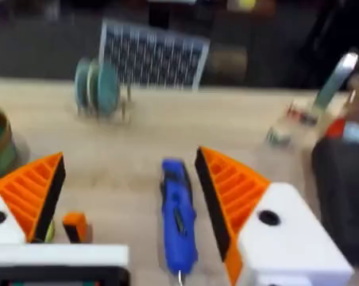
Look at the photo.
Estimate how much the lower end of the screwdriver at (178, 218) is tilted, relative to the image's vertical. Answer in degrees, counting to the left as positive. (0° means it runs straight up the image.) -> -4
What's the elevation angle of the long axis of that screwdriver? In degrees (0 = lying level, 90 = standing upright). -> 2 degrees
